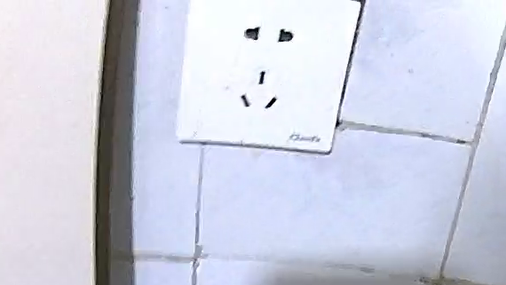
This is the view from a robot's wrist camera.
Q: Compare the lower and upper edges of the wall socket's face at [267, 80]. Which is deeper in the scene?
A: the lower edge
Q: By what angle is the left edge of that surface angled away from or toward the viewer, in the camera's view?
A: away from the viewer by 4°
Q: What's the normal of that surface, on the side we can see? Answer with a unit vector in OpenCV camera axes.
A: x=-0.08, y=0.27, z=-0.96
